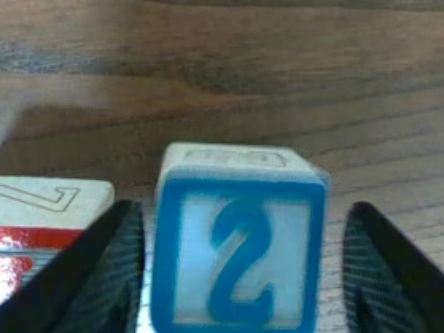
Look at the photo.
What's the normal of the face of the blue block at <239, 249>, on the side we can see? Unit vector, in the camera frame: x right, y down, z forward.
x=0.09, y=0.25, z=-0.96
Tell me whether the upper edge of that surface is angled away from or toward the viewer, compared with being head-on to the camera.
Toward.
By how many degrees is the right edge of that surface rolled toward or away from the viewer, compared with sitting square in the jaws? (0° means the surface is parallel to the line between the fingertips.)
7° away.
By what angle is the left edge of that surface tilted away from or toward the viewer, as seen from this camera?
8° toward.
